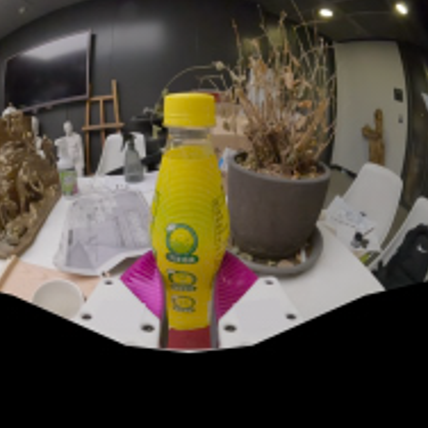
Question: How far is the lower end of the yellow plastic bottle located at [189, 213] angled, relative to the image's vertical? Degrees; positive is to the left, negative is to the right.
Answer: 1

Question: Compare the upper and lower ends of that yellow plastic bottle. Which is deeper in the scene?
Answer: Lower.

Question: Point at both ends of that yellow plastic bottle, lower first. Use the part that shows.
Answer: [187, 329] and [191, 94]

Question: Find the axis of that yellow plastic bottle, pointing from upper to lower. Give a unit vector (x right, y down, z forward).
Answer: x=-0.04, y=0.94, z=0.35

